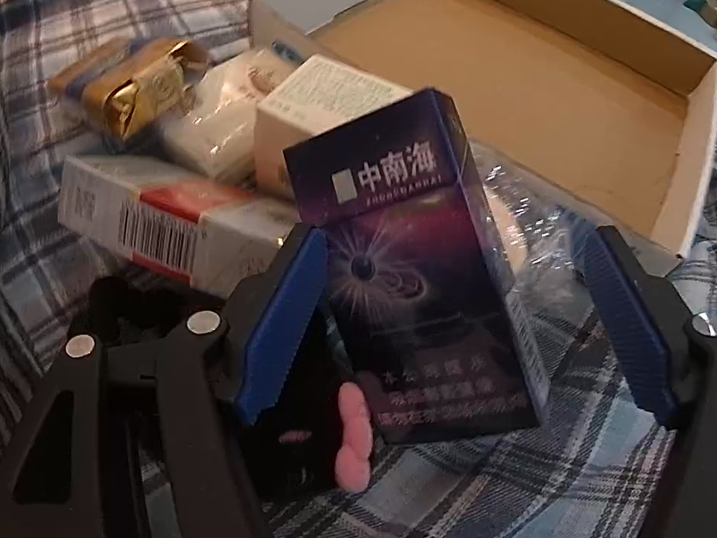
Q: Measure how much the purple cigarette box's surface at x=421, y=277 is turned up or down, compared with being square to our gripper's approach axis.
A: 24 degrees up
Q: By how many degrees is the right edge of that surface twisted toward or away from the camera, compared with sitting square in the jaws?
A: 15 degrees toward
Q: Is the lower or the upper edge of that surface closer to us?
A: upper
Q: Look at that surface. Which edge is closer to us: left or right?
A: right
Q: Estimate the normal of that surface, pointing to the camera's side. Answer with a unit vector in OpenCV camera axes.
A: (-0.44, 0.17, -0.88)
